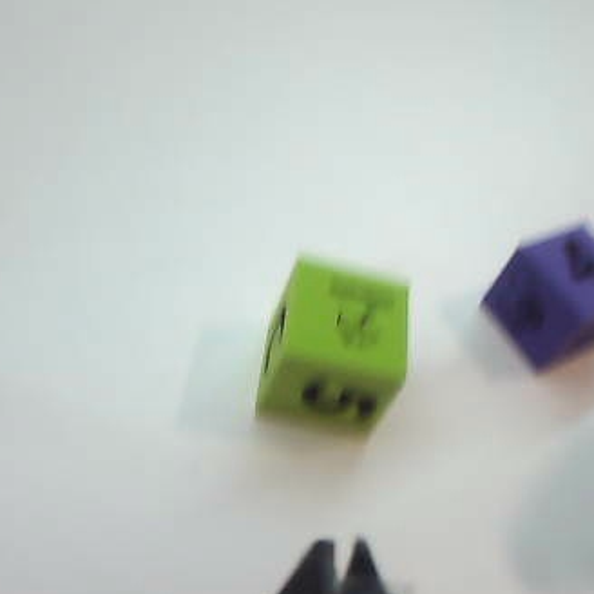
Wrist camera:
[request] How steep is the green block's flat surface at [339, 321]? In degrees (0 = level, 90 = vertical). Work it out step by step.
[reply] Normal (right, down, forward): [0.19, -0.60, -0.77]
Up: [0.24, -0.62, -0.75]
Result: 3 degrees.
